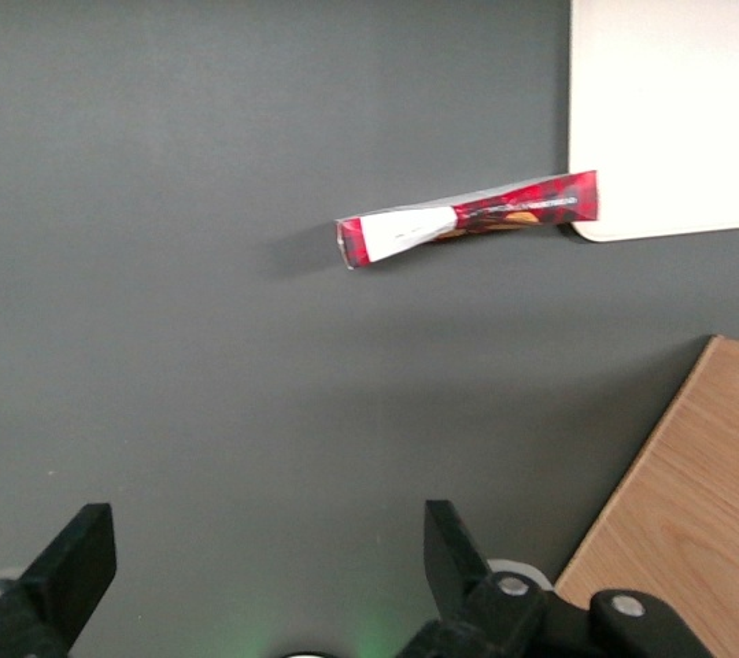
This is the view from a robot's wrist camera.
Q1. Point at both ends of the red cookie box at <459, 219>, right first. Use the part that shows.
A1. <598, 191> and <337, 243>

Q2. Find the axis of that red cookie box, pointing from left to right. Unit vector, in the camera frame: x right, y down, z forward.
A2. [0.98, -0.19, 0.08]

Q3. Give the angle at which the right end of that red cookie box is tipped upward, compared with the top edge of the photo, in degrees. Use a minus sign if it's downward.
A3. 11

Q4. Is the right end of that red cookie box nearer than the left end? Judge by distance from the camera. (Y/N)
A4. N

